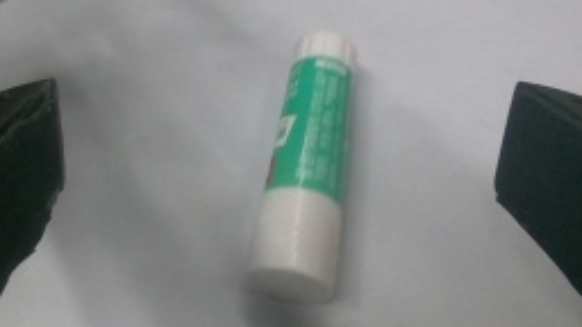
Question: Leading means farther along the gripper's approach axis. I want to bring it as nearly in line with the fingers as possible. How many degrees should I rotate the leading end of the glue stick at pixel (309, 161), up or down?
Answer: Turn it down by 32°.

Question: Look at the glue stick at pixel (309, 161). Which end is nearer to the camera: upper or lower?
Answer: Lower.

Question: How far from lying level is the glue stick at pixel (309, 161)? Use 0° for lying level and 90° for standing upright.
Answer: 1°.

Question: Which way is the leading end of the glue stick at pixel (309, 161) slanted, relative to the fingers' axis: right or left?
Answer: Right.

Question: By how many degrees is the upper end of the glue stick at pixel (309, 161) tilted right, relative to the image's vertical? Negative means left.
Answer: 7

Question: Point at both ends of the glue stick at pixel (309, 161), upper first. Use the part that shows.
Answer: (326, 32) and (291, 300)

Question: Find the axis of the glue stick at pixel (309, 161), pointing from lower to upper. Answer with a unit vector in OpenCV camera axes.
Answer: x=0.14, y=-0.85, z=0.52

